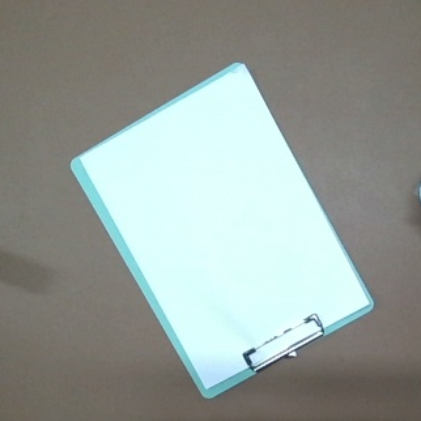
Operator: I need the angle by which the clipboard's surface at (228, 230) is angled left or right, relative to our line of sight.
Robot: left by 8 degrees
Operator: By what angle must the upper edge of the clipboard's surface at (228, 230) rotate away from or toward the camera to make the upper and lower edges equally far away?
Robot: turn it toward the camera by 5 degrees
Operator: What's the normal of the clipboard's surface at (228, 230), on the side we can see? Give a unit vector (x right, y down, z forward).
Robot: x=-0.16, y=-0.12, z=-0.98
